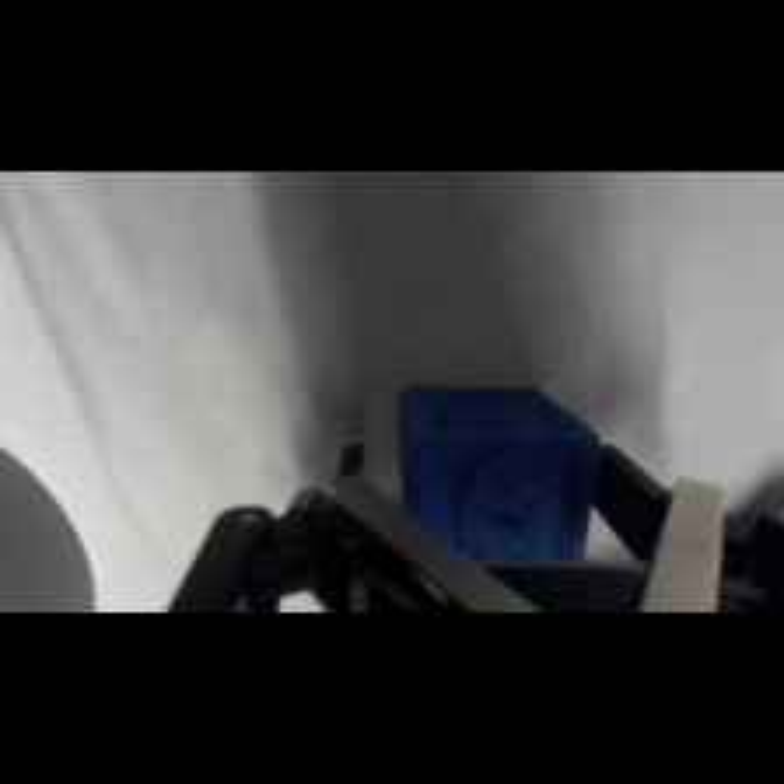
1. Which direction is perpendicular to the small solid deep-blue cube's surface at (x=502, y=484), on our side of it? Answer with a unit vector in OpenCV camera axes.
x=-0.03, y=0.20, z=-0.98
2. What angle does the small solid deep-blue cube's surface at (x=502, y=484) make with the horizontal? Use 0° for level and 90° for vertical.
2 deg
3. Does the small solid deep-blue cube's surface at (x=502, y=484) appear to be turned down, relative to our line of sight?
yes
